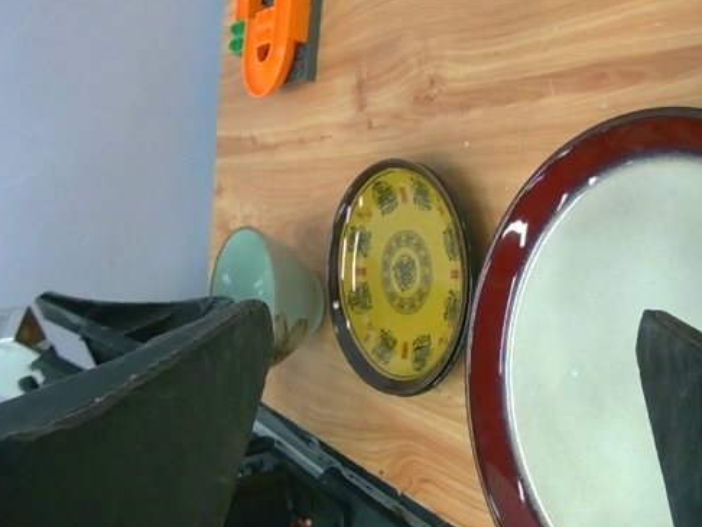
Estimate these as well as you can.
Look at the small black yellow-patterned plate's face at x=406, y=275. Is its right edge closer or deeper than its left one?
Closer
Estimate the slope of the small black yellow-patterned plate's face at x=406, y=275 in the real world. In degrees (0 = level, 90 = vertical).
3 degrees
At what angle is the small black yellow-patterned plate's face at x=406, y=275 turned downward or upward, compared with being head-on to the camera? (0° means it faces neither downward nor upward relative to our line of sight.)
3 degrees downward
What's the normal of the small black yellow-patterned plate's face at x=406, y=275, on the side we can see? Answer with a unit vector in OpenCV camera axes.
(-0.85, 0.02, -0.53)
